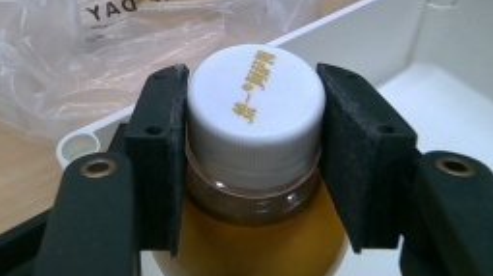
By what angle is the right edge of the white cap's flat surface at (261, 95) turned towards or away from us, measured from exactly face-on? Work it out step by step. Normal (right, down, forward): (0.07, -0.67, -0.74)
Result: 7° away
